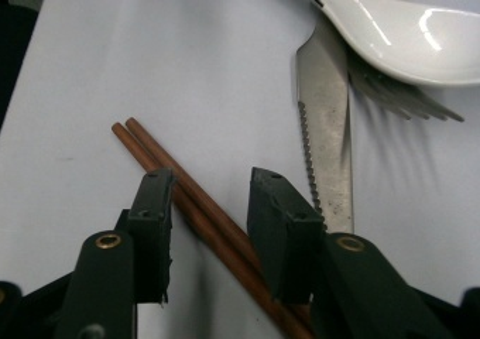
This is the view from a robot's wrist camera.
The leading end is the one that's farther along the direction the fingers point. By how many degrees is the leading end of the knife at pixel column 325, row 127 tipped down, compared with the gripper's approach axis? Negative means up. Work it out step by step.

Ends: upper column 316, row 16; lower column 333, row 232
Axis, lower to upper (right, down, forward): (0.01, -0.95, 0.30)
Fingers: (-0.19, -0.29, 0.94)
Result: -56

